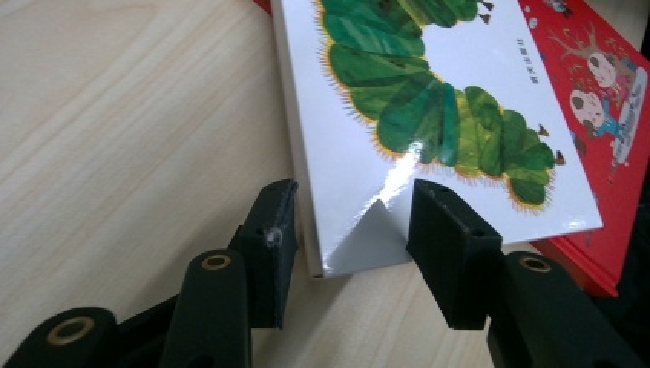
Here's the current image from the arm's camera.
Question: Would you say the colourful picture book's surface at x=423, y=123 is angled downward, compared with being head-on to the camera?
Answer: no

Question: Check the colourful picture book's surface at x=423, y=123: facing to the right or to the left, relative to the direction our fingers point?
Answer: to the right

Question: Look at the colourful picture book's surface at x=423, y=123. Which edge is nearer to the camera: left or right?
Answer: the left edge

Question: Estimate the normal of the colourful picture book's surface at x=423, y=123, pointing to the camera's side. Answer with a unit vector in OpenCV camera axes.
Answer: (0.28, -0.27, -0.92)

